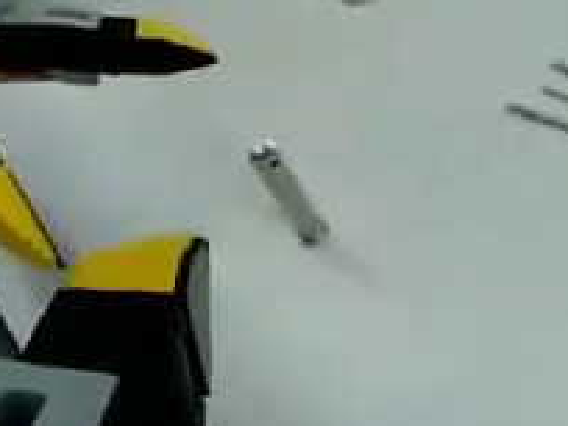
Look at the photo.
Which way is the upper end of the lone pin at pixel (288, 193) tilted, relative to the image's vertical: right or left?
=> Left
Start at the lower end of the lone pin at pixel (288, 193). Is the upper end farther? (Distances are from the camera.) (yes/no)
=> No
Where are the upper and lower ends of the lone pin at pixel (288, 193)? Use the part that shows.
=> (257, 143) and (320, 242)
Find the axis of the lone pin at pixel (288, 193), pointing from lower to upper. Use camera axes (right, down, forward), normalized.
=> x=-0.37, y=-0.55, z=-0.75
